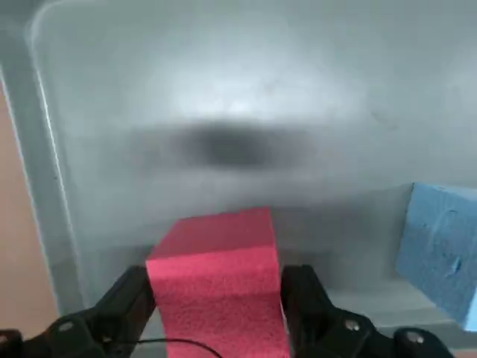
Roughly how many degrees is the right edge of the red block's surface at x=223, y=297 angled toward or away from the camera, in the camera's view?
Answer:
Toward the camera by 7 deg
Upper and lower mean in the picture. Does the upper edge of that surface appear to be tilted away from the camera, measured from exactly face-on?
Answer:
No
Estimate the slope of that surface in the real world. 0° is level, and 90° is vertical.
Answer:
3 deg
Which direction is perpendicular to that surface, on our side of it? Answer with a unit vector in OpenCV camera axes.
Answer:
(-0.05, 0.11, -0.99)
